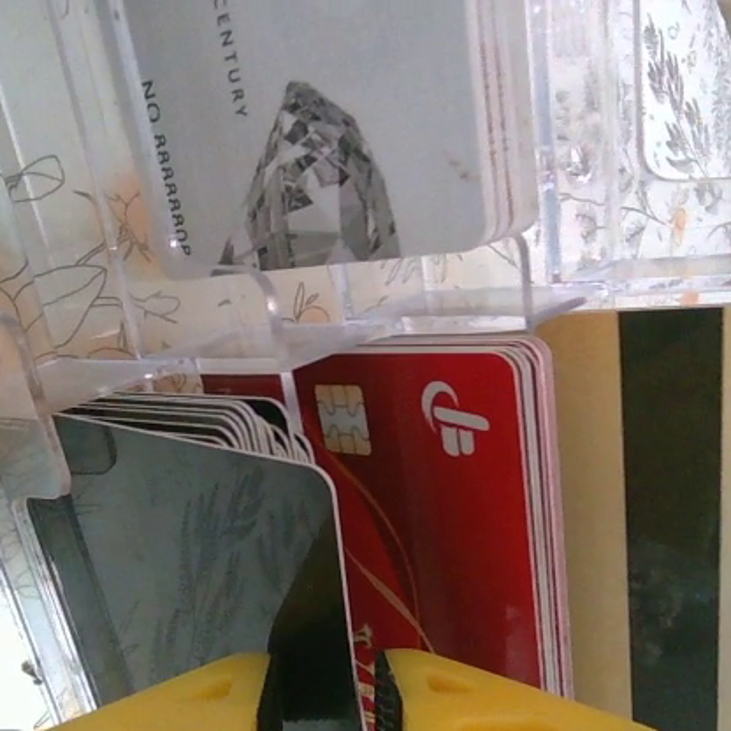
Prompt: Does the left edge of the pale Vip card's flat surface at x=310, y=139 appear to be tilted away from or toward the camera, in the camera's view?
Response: away

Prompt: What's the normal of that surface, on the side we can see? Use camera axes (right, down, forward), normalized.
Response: x=-0.50, y=0.29, z=-0.82

